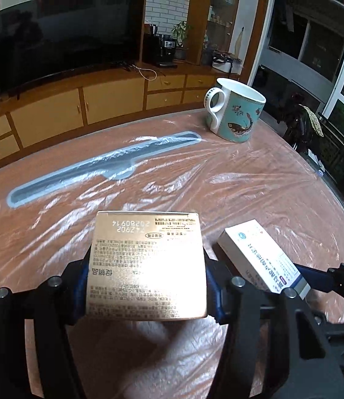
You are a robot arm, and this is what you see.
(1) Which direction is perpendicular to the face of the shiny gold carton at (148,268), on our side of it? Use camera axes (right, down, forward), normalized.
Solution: [0.17, -0.53, -0.83]
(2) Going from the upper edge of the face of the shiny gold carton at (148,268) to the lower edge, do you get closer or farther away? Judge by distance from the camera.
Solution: closer
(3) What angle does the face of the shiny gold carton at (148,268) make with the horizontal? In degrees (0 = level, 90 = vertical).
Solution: 4 degrees
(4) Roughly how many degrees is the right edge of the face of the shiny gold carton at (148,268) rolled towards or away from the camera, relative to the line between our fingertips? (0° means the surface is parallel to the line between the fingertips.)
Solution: away from the camera by 2 degrees
